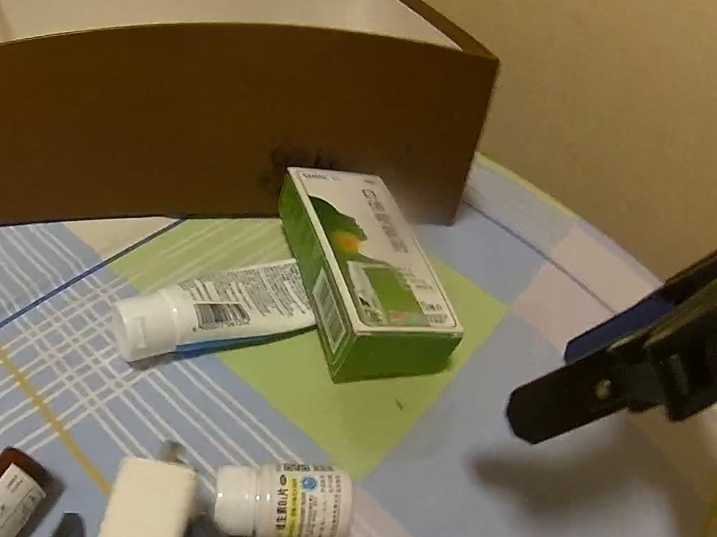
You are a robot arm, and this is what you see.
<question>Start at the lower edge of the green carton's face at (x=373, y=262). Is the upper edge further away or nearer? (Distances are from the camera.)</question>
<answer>Further away</answer>
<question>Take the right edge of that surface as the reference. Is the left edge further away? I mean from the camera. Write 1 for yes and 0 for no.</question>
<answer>0</answer>
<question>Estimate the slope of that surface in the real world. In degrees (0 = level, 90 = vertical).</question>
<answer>7 deg</answer>
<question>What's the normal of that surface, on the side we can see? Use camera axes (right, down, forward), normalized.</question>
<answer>(0.32, -0.71, -0.62)</answer>
